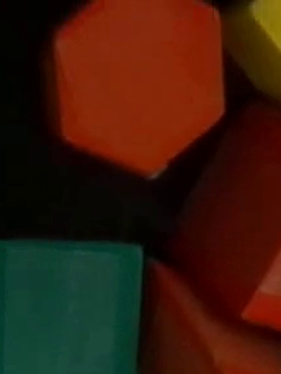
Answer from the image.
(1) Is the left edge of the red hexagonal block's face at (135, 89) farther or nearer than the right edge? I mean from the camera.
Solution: nearer
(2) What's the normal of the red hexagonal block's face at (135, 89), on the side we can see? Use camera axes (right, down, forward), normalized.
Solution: x=0.21, y=0.12, z=-0.97
